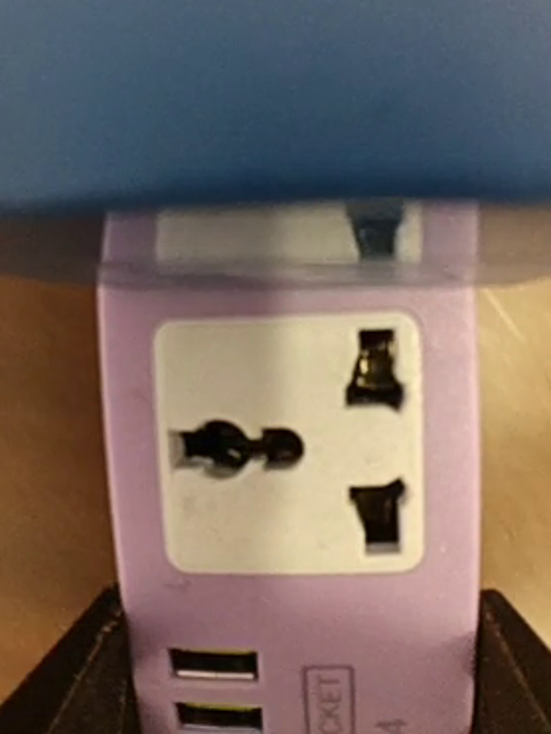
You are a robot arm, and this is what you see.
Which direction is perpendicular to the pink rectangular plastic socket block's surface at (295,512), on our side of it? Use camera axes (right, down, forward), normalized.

[-0.09, 0.08, -0.99]

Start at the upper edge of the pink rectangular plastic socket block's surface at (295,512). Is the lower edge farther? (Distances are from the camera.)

yep

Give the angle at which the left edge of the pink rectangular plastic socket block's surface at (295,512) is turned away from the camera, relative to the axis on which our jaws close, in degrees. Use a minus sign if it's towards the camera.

3

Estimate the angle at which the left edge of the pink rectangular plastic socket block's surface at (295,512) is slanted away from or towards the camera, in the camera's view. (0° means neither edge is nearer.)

3° away from the camera

